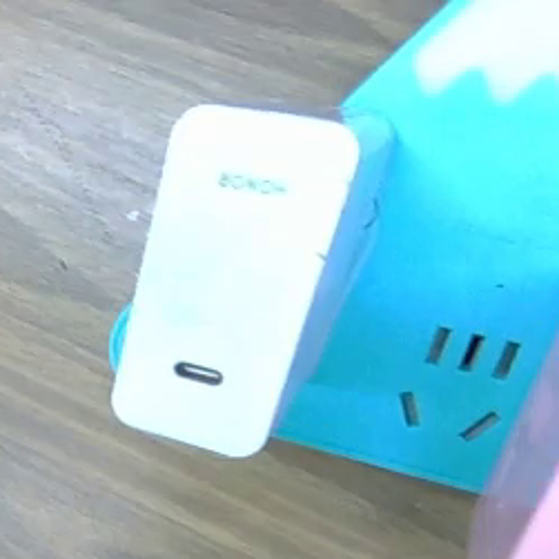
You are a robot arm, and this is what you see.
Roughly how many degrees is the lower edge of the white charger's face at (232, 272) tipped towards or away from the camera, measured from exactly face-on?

away from the camera by 8°

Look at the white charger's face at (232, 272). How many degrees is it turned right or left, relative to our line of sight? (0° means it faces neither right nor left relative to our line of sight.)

left by 13°

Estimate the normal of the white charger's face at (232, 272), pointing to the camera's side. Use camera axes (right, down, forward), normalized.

x=-0.17, y=0.14, z=-0.97

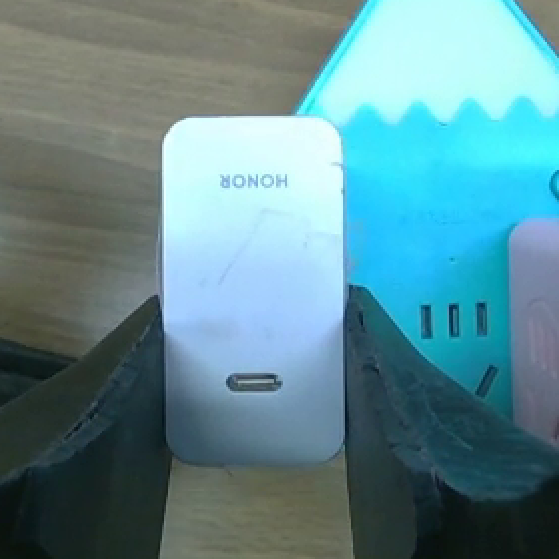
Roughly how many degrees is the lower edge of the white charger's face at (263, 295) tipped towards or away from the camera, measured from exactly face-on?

away from the camera by 6°

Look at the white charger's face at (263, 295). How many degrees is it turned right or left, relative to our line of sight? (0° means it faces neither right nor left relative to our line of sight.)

left by 2°

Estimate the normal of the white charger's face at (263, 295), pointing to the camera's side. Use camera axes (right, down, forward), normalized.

x=-0.01, y=0.08, z=-1.00

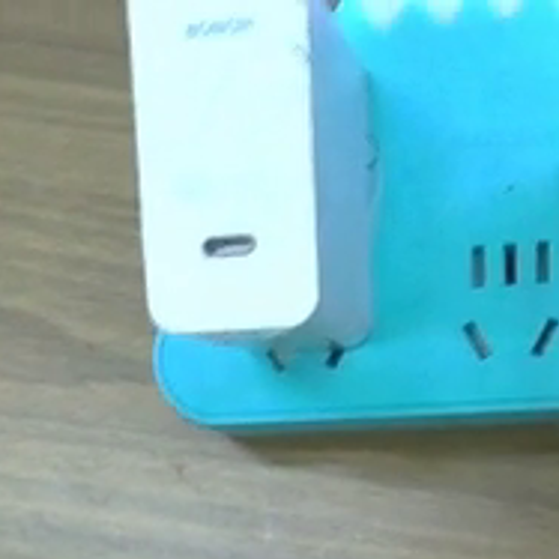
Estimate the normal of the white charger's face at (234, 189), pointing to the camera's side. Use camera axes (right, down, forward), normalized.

x=-0.22, y=-0.12, z=-0.97

